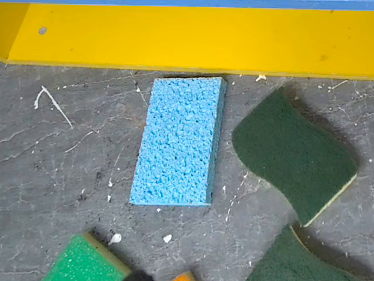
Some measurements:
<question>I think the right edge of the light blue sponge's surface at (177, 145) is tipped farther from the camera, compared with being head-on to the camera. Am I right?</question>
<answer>no</answer>
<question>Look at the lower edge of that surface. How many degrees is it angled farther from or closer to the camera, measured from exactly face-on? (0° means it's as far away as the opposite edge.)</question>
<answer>closer to the camera by 16 degrees</answer>
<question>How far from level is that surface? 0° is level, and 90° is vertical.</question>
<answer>0 degrees</answer>
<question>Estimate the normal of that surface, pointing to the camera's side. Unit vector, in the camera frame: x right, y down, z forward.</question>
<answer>[-0.43, -0.25, -0.87]</answer>
